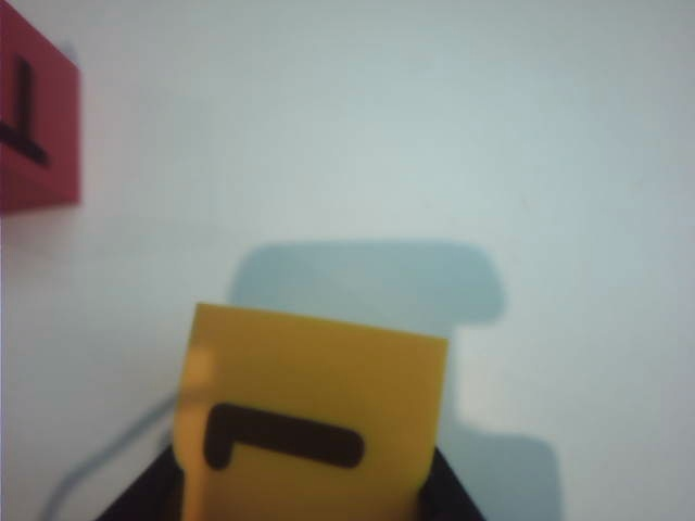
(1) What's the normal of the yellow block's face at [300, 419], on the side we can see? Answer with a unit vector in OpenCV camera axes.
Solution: x=-0.14, y=-0.24, z=-0.96
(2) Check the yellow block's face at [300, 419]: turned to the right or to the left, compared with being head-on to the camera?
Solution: left
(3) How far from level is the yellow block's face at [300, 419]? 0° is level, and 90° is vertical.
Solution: 4°
